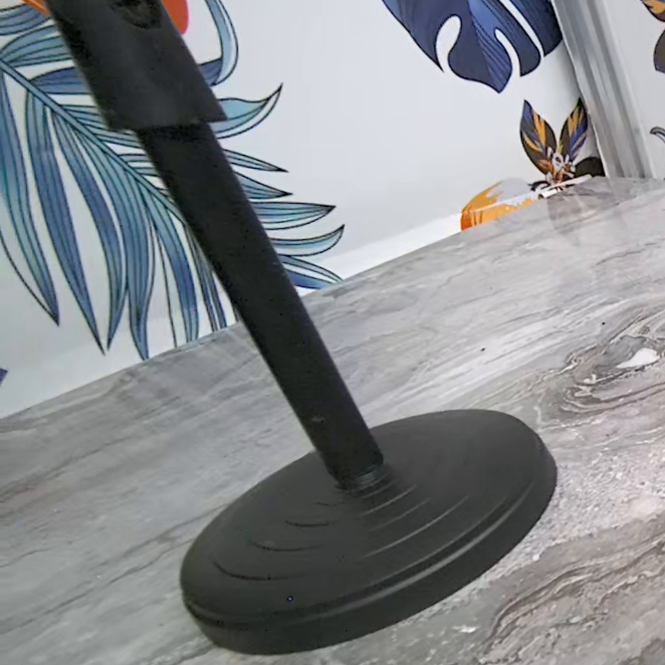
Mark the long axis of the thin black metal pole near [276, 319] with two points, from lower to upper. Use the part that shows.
[364, 480] and [171, 126]
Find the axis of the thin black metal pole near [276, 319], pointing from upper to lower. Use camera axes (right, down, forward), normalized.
[0.34, 0.92, 0.21]
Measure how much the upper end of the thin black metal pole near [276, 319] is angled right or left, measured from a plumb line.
right by 4°
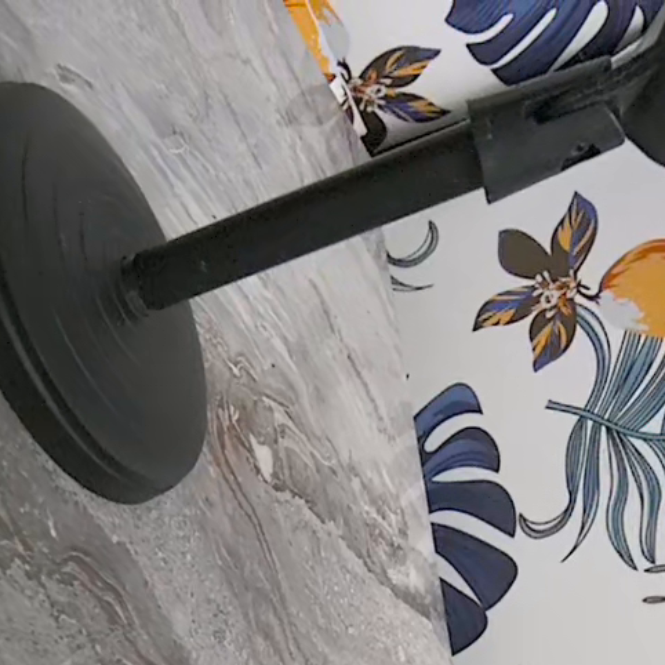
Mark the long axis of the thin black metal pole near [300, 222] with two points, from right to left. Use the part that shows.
[479, 152] and [127, 290]
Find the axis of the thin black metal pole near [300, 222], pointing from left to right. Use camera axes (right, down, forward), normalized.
[0.94, -0.30, -0.18]
